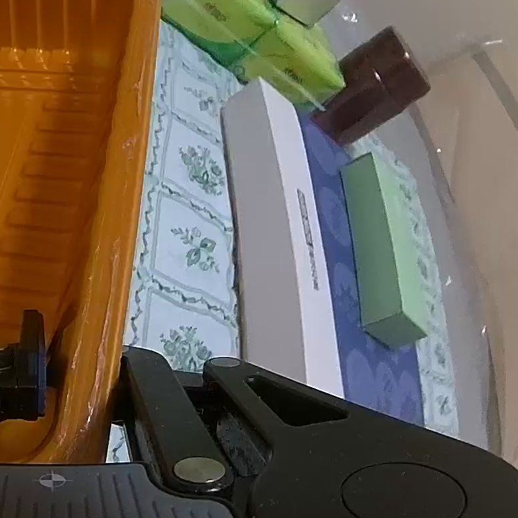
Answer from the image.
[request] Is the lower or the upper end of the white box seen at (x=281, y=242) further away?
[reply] upper
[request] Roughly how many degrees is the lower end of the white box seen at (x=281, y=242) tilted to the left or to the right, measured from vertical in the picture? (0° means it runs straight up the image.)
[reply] 8 degrees right
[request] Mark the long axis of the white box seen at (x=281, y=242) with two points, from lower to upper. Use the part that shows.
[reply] (x=297, y=405) and (x=249, y=81)
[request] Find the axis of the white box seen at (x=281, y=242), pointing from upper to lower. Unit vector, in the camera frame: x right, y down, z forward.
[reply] (0.11, 0.87, -0.47)
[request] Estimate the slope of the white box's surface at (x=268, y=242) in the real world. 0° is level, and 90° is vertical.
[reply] 79 degrees
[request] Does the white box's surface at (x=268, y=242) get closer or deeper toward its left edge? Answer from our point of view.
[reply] deeper
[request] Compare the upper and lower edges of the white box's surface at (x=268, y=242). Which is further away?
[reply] upper
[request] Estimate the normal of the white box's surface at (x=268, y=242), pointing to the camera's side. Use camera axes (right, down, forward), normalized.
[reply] (-0.48, -0.37, -0.80)
